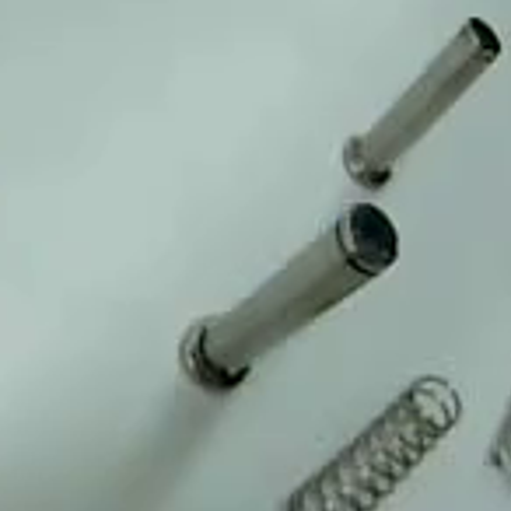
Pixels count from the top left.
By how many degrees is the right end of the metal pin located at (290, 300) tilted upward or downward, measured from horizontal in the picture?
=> 37 degrees up
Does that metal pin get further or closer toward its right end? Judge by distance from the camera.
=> closer
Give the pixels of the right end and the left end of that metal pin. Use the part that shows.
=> (390, 222) and (186, 373)
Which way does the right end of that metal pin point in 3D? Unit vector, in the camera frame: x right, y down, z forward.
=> x=0.52, y=-0.44, z=-0.73
